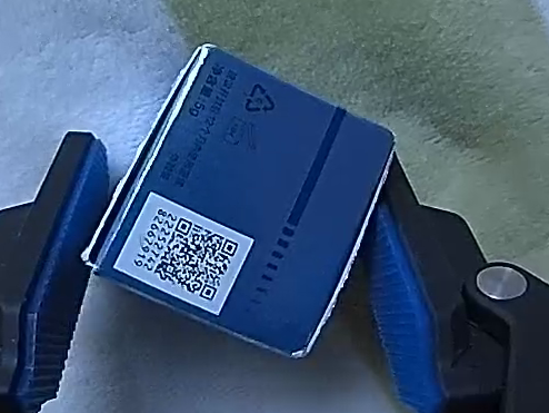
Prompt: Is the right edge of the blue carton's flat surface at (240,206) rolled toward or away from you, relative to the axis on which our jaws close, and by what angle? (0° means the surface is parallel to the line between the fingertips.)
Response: 7 degrees away

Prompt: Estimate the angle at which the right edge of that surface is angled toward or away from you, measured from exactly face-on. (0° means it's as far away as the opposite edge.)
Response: 9 degrees away

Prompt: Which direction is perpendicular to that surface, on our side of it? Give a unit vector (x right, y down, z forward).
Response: (0.20, 0.01, -0.98)

